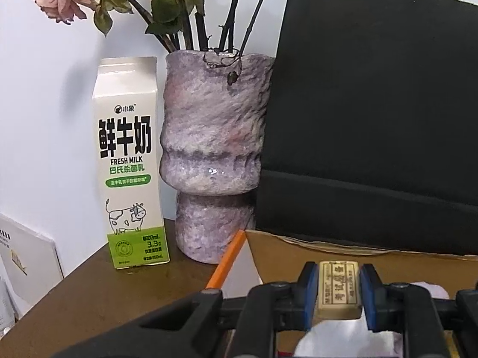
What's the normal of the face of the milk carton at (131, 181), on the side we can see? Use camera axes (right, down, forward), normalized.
(0.29, 0.30, -0.91)
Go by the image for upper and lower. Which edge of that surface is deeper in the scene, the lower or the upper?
Lower.
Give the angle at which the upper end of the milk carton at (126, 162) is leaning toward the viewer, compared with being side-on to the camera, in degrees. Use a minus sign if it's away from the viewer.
15
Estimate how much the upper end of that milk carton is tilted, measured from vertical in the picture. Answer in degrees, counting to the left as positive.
4
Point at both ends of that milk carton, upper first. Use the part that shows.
(127, 57) and (141, 267)
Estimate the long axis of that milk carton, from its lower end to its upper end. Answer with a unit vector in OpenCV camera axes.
(0.01, -0.96, -0.29)
